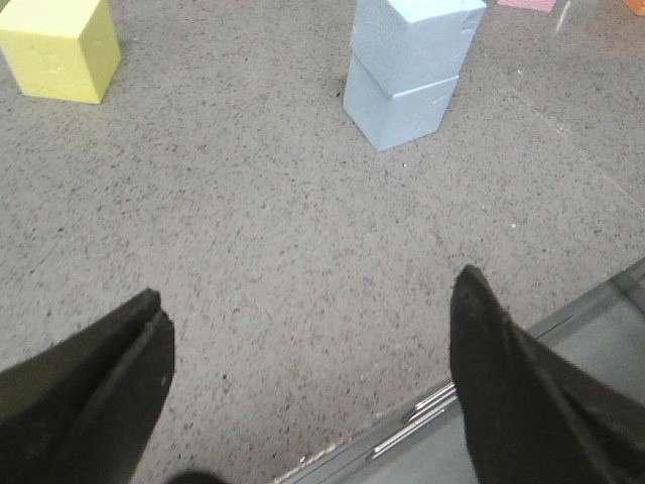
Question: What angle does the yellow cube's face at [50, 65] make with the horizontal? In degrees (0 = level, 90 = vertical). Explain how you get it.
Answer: Normal (right, down, forward): x=-0.04, y=0.85, z=-0.52
Up: x=0.10, y=-0.53, z=-0.84
Result: 89°

